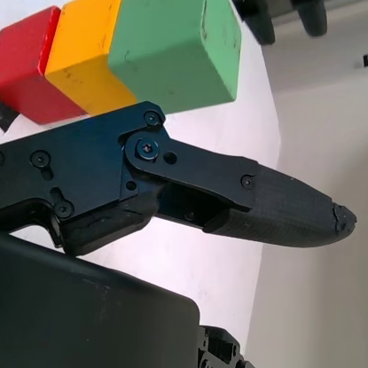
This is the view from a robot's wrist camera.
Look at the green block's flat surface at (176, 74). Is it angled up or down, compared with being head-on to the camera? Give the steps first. Normal (right, down, forward): (-0.12, 0.94, -0.31)
Result: down
